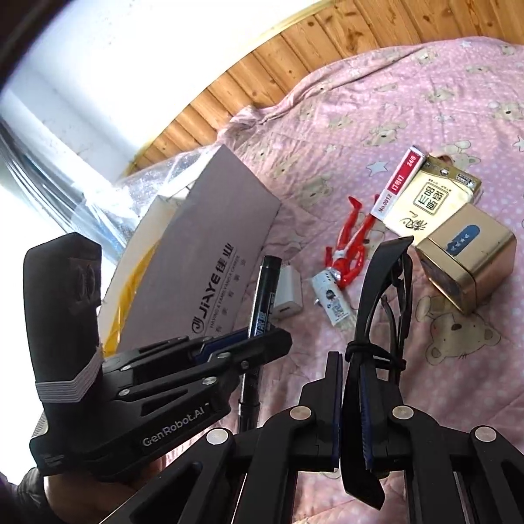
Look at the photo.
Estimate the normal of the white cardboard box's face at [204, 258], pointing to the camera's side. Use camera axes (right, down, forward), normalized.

[0.67, -0.08, -0.74]

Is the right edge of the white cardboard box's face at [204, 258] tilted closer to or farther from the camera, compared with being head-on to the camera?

Farther

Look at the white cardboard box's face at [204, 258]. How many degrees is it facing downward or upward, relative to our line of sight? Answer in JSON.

{"direction": "up", "degrees": 7}

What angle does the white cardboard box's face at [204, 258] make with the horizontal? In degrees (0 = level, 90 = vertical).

90°

